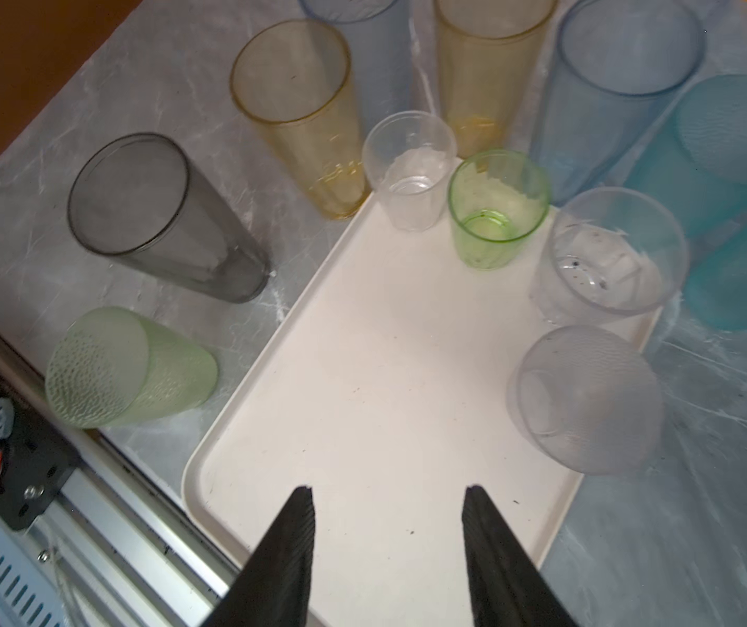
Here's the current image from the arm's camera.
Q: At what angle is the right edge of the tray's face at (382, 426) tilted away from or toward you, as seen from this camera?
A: Toward by 8°.
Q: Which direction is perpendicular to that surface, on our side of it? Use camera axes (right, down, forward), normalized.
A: x=-0.16, y=-0.26, z=-0.95
